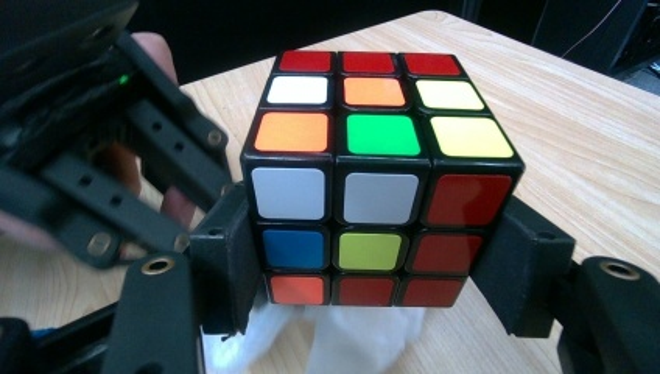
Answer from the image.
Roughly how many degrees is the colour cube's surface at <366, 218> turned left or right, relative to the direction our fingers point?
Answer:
0°
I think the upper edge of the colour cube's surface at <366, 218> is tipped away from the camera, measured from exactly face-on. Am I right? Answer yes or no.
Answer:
no
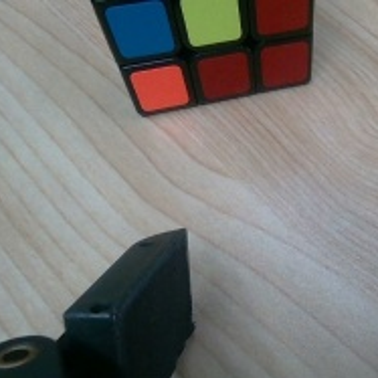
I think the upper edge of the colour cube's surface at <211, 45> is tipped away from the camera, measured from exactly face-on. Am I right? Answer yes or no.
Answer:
no
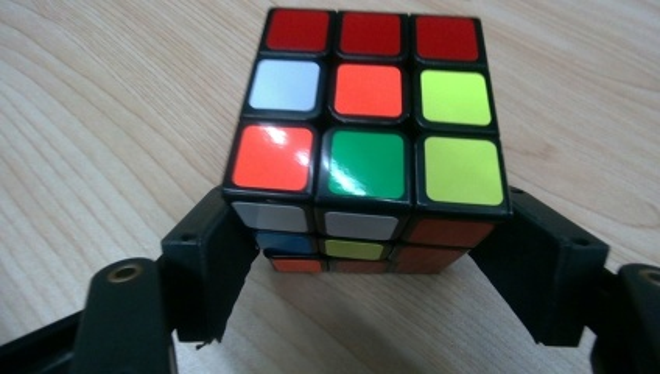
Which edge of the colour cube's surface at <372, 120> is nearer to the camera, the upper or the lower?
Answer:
lower
